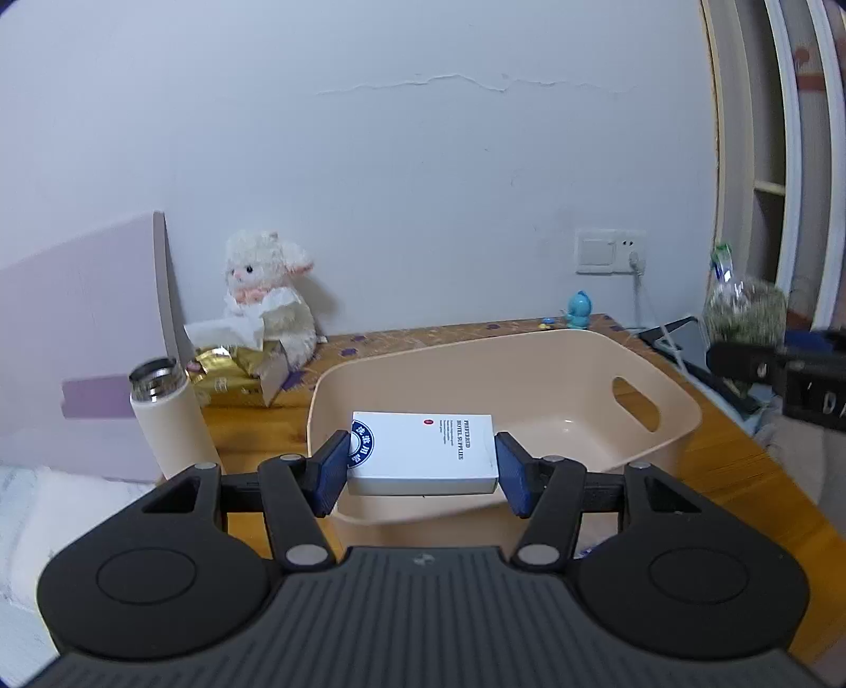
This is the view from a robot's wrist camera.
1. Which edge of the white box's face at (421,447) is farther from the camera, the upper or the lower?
upper
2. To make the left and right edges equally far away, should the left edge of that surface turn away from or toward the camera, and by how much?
0 deg
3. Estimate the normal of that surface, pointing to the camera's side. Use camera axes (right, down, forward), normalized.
(0.00, -0.68, -0.73)
